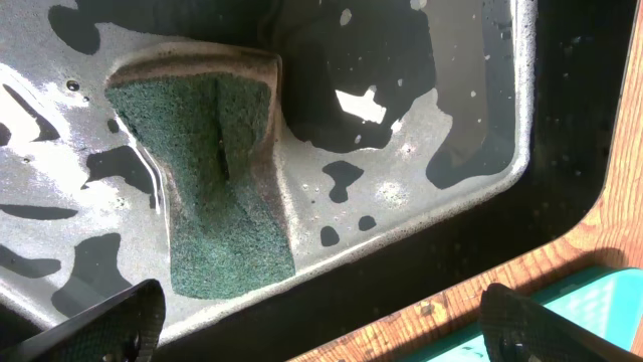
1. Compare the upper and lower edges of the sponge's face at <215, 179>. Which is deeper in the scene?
the lower edge
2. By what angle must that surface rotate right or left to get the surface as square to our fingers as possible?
turn it left by 21°
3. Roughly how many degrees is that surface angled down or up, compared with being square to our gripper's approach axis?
down by 4°
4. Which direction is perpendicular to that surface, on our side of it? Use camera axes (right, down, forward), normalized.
(0.35, 0.47, -0.81)
